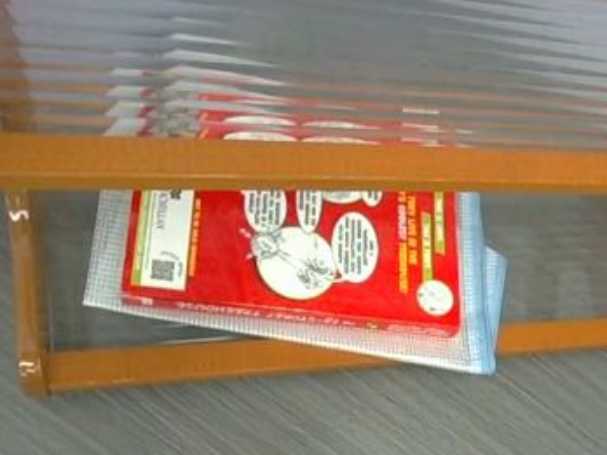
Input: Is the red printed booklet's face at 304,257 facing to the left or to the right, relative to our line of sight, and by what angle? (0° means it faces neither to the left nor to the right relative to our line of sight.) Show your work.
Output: Normal (right, down, forward): [0.17, -0.49, -0.85]
Result: to the right by 11°
